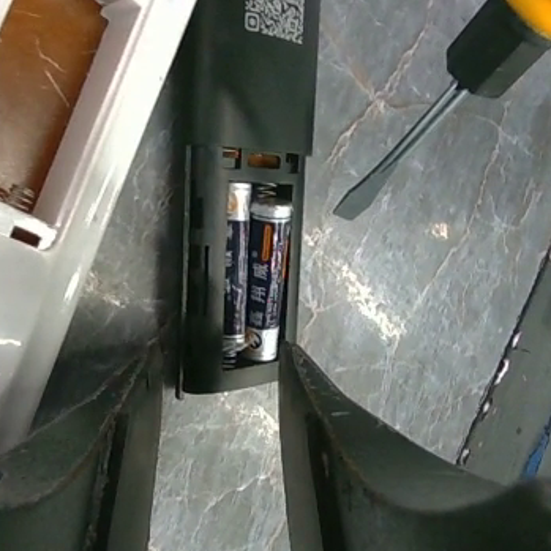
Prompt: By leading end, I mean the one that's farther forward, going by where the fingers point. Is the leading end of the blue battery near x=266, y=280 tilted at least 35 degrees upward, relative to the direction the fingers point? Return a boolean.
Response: true

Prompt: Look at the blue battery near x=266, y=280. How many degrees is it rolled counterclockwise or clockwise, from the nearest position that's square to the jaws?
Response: CW by 6 degrees

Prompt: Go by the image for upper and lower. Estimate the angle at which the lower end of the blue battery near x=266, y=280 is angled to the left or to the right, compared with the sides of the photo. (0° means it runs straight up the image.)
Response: left by 4 degrees

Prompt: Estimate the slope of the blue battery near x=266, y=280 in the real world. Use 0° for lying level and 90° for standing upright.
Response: 2 degrees

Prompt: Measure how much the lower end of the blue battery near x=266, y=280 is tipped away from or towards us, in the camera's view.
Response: away by 8 degrees

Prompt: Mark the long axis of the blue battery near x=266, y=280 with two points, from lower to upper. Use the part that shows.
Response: x=260, y=361 and x=272, y=199

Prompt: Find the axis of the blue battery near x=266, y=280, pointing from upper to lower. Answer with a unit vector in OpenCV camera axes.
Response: (-0.08, 0.99, 0.12)

